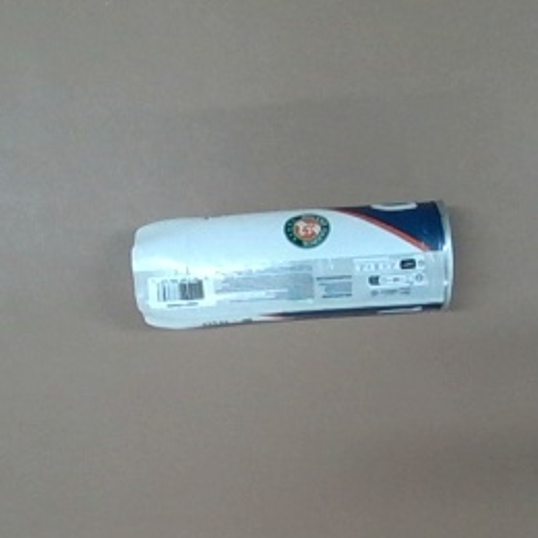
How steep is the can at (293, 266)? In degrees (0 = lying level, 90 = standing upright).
1 degree

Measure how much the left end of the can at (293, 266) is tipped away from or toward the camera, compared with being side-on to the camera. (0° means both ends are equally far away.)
away by 2 degrees

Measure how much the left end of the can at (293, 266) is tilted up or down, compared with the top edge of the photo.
down by 5 degrees

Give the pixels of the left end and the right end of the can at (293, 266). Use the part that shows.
(133, 280) and (452, 253)

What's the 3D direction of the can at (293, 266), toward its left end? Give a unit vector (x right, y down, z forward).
(-0.99, 0.09, 0.06)

